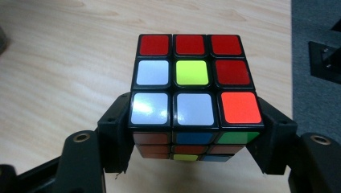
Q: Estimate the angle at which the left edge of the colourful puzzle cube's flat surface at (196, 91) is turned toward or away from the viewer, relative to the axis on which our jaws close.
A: 0 degrees.
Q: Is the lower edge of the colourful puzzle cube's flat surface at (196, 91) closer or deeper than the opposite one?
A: Closer.
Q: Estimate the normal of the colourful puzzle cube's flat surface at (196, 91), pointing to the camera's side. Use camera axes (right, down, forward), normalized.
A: [0.00, -0.46, -0.89]
